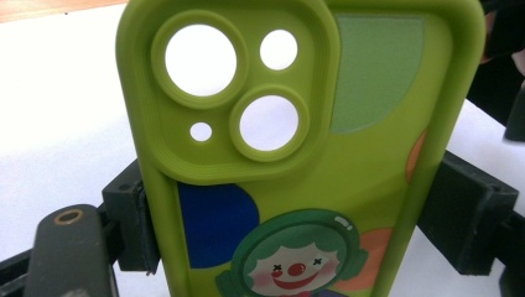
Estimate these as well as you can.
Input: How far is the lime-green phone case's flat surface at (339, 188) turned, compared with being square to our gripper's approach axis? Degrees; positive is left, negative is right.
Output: -9
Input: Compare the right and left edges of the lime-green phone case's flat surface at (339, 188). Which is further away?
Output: The right edge.
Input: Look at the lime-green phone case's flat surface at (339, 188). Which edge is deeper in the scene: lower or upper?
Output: The lower edge.
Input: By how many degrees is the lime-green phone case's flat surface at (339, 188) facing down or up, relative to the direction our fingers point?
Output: 10 degrees down.
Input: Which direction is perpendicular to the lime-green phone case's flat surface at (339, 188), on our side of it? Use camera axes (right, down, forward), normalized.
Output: (0.15, 0.45, -0.88)
